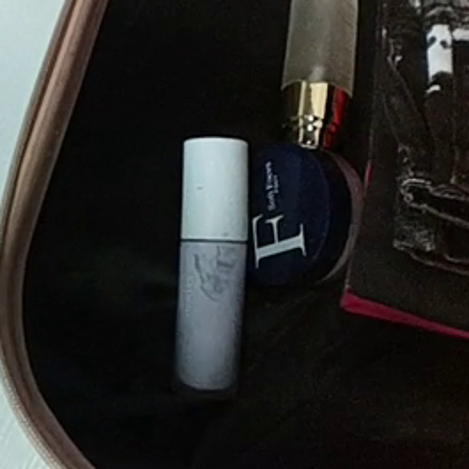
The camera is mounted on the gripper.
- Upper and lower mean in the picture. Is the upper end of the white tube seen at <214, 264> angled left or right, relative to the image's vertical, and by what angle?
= Right by 3 degrees
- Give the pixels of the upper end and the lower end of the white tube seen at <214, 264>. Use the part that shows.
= <218, 138> and <205, 389>
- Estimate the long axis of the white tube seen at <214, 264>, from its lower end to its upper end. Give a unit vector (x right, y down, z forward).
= (0.04, -1.00, 0.03)
